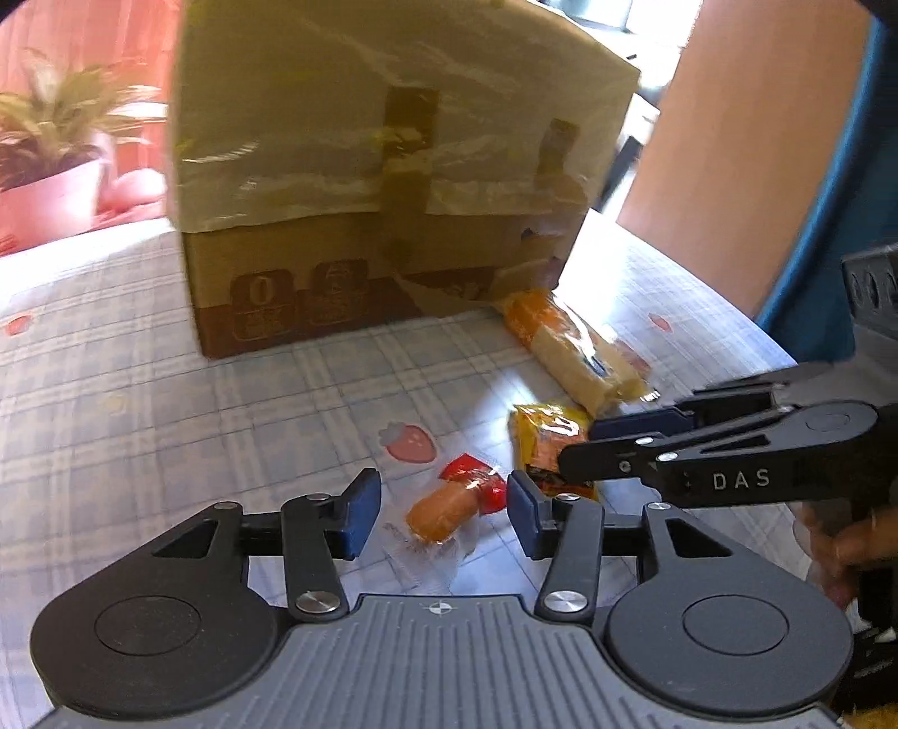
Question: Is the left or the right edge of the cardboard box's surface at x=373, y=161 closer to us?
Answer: Left

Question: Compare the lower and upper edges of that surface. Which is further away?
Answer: Lower

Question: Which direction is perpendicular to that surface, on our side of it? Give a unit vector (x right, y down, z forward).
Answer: (0.52, 0.64, -0.56)

